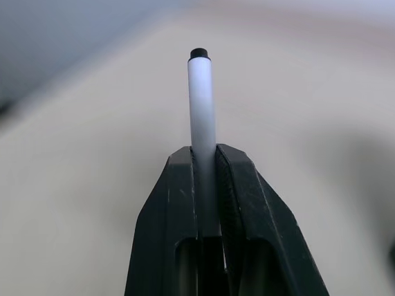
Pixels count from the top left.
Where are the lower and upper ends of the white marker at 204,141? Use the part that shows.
212,235 and 196,48
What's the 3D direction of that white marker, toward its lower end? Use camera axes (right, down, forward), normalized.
(0.07, 0.95, -0.30)
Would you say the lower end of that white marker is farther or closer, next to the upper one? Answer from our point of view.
closer
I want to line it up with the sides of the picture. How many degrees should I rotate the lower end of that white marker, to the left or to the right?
turn it left by 5 degrees
